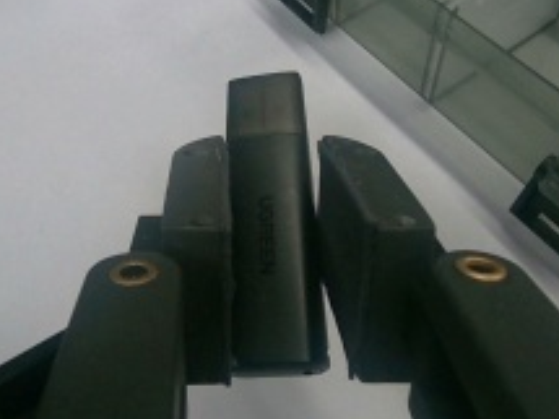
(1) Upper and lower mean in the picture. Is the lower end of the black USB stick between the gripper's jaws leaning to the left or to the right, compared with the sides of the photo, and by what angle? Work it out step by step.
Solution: Ends: lower x=283, y=374; upper x=263, y=75
Result: right by 4 degrees
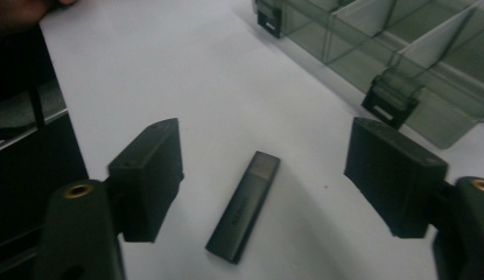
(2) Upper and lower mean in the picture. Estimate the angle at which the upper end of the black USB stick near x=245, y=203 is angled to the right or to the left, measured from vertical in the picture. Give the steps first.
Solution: Ends: upper x=268, y=153; lower x=220, y=257
Result: right by 25 degrees
